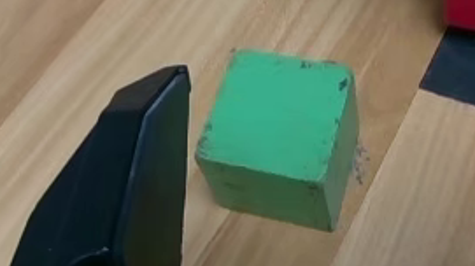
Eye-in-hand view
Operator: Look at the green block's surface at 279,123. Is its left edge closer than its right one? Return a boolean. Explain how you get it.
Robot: Normal (right, down, forward): [-0.19, -0.43, -0.88]
Result: False
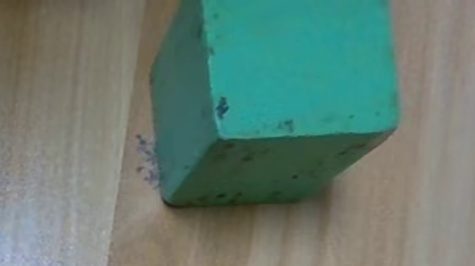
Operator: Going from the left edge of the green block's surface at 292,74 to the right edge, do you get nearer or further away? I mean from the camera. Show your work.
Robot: Normal (right, down, forward): [0.35, -0.37, -0.86]
Result: Further away
